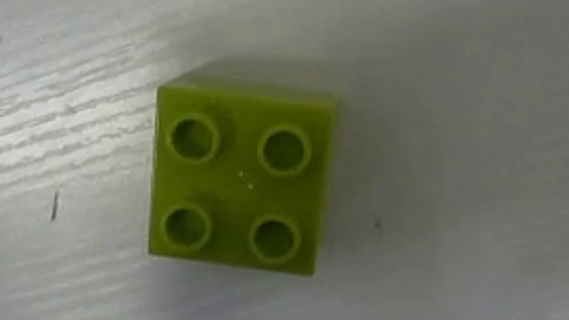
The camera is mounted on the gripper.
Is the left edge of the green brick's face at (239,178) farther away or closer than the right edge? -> Farther away
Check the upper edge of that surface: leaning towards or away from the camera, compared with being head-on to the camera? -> Towards
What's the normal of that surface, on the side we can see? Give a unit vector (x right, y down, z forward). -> x=-0.09, y=0.20, z=-0.98
